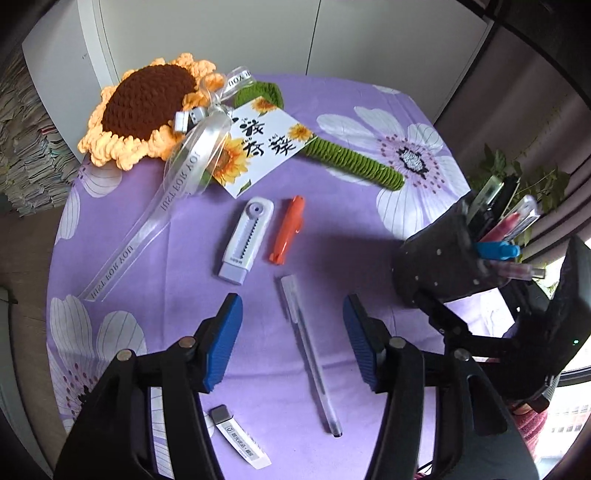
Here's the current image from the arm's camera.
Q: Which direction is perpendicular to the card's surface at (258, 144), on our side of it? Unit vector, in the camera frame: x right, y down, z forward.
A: x=0.16, y=-0.27, z=-0.95
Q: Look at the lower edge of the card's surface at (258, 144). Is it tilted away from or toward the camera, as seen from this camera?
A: toward the camera
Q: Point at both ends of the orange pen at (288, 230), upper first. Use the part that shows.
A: (302, 196) and (274, 263)
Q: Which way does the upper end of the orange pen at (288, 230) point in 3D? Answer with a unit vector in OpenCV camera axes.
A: x=0.33, y=-0.87, z=0.37
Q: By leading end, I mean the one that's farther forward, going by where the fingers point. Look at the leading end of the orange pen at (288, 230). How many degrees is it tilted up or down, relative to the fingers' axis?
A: up by 52 degrees
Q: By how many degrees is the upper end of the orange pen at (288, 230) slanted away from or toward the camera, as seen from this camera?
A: away from the camera by 24 degrees
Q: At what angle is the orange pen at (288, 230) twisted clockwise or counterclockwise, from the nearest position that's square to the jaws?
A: clockwise by 24 degrees
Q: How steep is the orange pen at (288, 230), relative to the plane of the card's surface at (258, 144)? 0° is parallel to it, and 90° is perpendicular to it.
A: 4 degrees
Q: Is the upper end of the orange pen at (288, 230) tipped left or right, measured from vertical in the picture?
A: right
